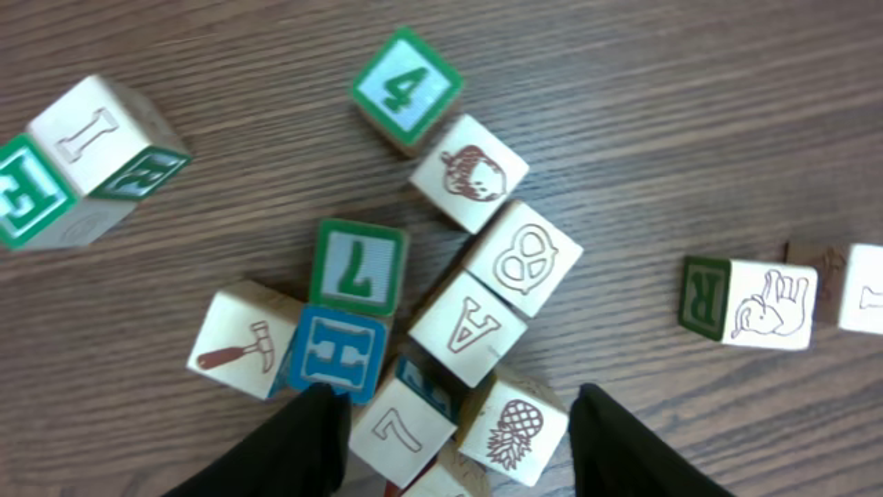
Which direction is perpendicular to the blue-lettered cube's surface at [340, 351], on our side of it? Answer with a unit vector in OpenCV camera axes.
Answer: x=0.01, y=0.04, z=-1.00
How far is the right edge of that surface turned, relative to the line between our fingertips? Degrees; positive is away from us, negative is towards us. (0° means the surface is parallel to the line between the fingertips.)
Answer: 1
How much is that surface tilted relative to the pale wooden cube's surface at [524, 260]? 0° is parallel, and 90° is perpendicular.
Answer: 1°.
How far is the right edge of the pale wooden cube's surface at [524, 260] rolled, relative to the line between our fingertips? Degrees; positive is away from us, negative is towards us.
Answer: 0
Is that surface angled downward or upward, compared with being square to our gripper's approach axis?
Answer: Up.
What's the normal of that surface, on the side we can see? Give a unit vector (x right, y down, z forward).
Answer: x=0.00, y=0.03, z=-1.00
